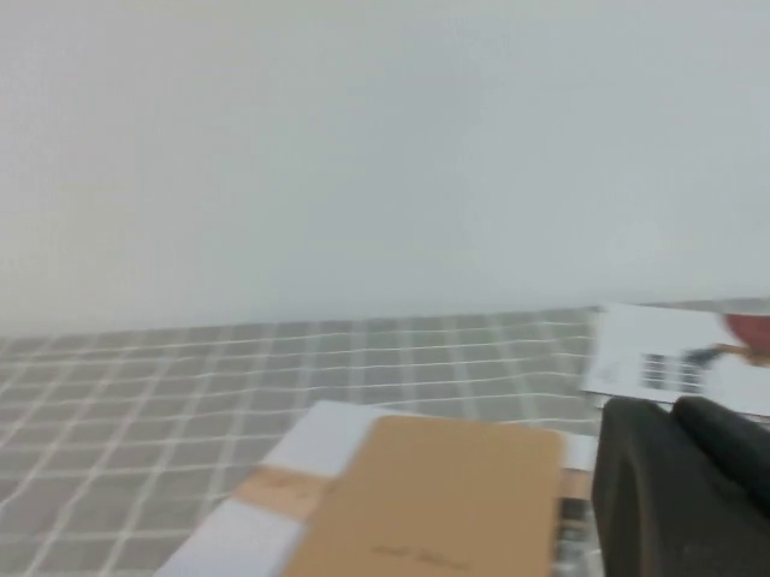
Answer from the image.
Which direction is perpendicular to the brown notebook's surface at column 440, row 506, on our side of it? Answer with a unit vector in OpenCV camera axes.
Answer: x=-0.04, y=-0.95, z=-0.31
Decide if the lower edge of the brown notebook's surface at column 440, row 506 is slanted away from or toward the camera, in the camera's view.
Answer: Toward
